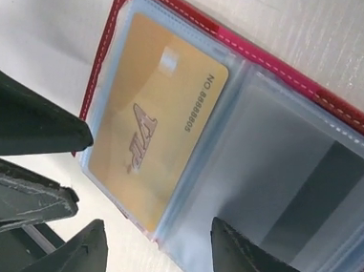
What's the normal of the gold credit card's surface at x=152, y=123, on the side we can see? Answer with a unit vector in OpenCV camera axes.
x=-0.61, y=0.11, z=-0.78

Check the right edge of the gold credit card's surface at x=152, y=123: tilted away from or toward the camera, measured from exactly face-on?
Toward the camera

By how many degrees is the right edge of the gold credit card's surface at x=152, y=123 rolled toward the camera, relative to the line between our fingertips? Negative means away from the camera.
40

